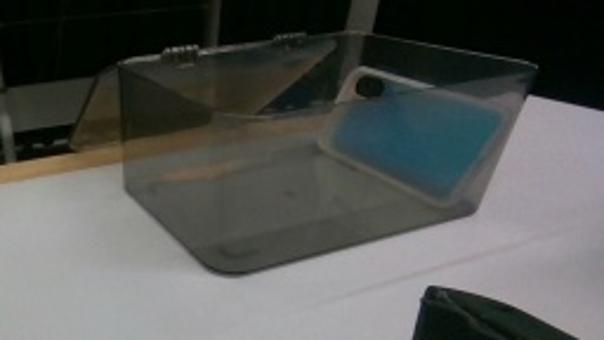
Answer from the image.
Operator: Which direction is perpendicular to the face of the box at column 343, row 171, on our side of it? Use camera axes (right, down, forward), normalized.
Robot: x=0.61, y=0.36, z=-0.70
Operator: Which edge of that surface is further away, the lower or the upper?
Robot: lower
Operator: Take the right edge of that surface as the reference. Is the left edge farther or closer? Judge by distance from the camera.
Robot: closer
